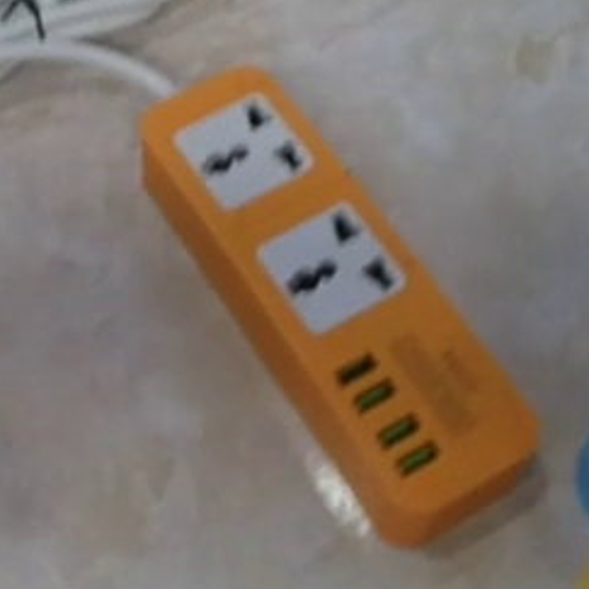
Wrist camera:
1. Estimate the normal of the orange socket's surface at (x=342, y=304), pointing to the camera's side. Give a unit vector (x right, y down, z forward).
(0.06, -0.47, -0.88)
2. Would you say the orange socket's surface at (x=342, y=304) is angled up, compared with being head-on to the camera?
yes
